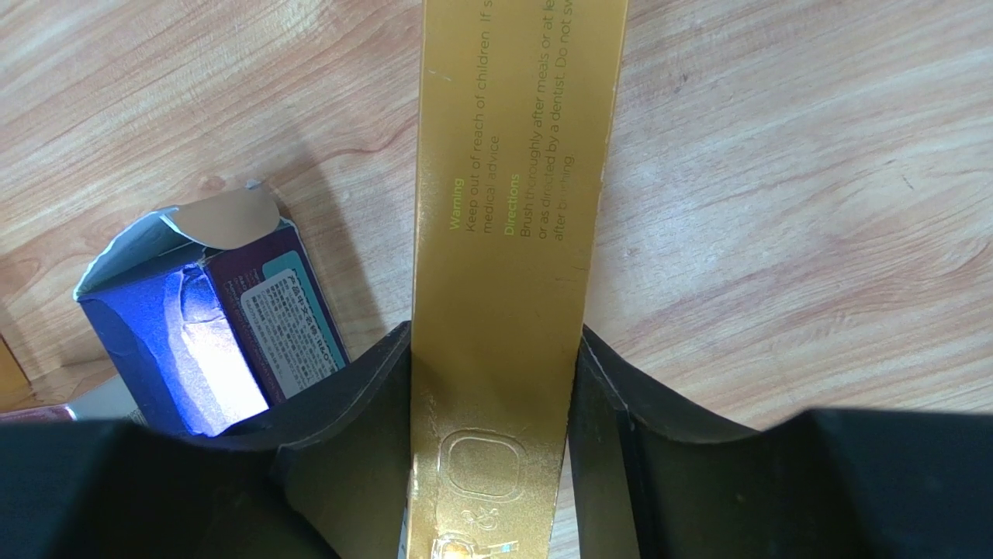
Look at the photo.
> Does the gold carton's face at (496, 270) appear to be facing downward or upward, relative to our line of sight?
down
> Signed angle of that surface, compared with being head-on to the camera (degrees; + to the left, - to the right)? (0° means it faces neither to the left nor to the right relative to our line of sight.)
3
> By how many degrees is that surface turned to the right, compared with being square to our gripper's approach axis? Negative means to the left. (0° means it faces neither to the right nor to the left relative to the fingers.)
-3
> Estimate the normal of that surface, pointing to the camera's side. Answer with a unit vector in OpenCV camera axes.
[-0.05, 0.30, -0.95]
